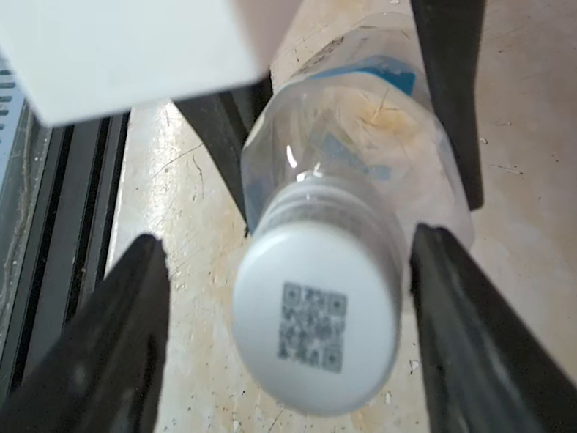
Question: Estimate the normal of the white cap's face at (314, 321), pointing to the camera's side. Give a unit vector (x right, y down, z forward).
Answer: x=-0.24, y=0.33, z=-0.91

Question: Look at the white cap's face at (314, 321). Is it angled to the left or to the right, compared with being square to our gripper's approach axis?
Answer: left

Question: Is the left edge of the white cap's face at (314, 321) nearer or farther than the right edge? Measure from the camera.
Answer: farther

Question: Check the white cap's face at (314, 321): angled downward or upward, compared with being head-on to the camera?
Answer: down

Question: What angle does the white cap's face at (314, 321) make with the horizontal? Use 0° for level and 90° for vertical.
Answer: 25 degrees

